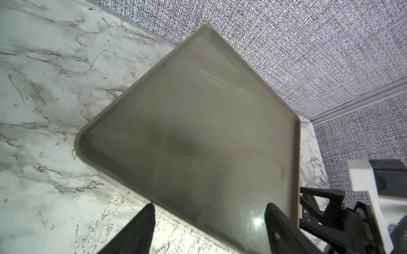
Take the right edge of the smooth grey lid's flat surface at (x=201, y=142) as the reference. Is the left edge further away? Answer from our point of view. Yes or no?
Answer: No.
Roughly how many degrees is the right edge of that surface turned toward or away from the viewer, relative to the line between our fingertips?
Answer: Away by 27°.
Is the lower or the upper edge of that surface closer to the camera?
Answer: Lower.
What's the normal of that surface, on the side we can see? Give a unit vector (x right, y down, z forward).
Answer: (0.44, -0.29, -0.85)
